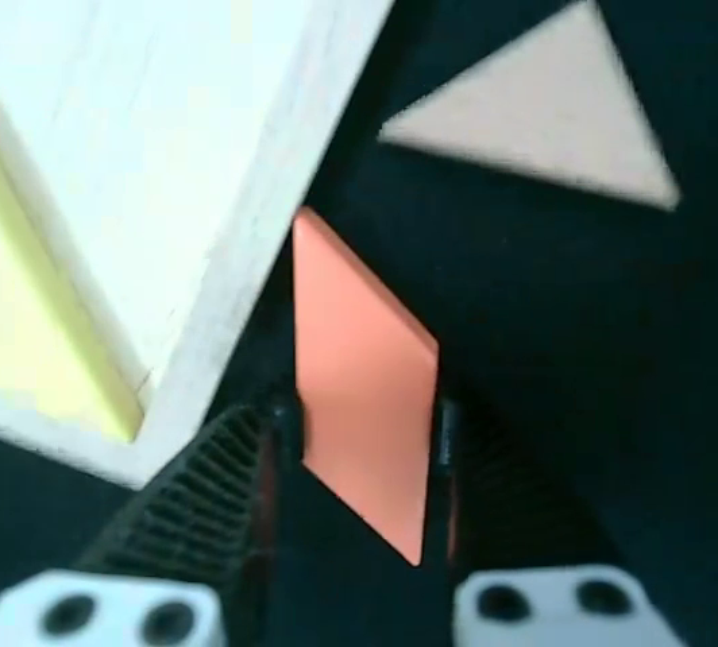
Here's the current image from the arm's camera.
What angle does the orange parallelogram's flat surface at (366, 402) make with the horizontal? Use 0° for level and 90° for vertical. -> 8 deg
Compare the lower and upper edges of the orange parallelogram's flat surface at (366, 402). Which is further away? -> lower
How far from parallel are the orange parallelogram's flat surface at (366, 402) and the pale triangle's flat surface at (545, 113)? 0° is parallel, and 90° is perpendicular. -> 8 deg
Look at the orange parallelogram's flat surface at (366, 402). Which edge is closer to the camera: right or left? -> right
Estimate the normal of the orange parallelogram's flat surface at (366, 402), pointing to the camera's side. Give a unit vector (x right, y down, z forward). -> [-0.15, 0.46, -0.88]
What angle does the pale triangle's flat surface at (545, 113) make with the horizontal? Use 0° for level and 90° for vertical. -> 1 deg
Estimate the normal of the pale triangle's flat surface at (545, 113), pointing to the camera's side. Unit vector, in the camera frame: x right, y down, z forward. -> [-0.03, 0.41, -0.91]
